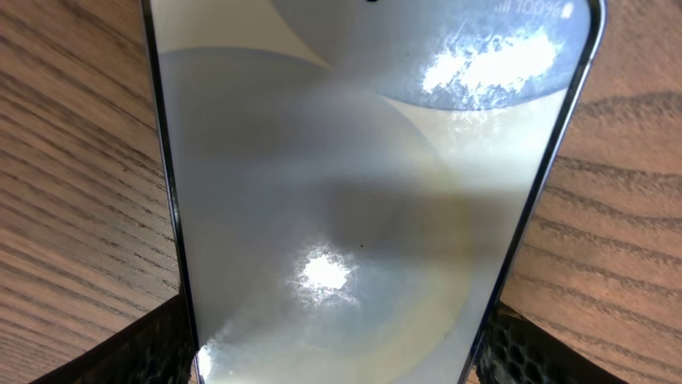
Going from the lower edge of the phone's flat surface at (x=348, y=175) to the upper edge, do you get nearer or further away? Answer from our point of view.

nearer

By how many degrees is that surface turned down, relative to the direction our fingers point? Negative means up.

-3

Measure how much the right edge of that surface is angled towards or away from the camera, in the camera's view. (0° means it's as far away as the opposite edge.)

1° away from the camera

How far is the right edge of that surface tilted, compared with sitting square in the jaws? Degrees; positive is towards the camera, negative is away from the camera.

0

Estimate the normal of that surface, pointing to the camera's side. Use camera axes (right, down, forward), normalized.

[-0.01, 0.39, -0.92]

